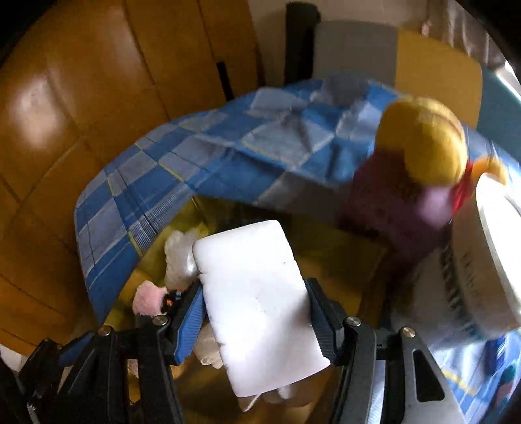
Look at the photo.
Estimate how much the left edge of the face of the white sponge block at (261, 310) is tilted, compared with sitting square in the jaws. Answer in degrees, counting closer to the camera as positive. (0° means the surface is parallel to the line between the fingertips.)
0
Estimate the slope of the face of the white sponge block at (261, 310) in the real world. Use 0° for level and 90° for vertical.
17°
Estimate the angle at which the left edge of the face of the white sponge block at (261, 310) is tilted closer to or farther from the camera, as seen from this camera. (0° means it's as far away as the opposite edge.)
2° closer
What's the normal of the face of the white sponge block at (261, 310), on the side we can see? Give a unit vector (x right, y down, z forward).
x=0.03, y=-0.47, z=-0.88
